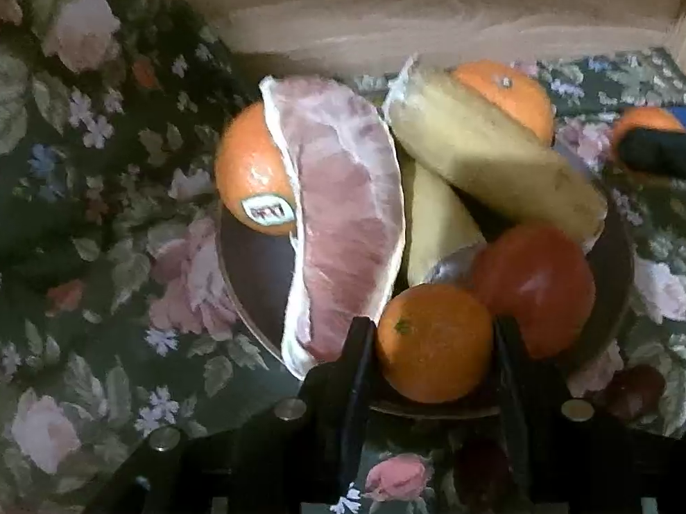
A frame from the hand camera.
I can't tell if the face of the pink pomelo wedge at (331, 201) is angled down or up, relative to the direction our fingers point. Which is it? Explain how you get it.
Normal (right, down, forward): [0.32, -0.16, -0.93]
Fingers: [0.19, -0.34, 0.92]
Result: Up.

